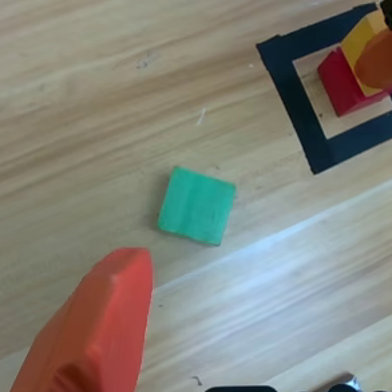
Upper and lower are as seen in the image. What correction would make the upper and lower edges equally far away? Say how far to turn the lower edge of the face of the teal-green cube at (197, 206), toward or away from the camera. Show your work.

Normal (right, down, forward): x=0.08, y=-0.12, z=-0.99
Result: Turn it away from the camera by 6°.

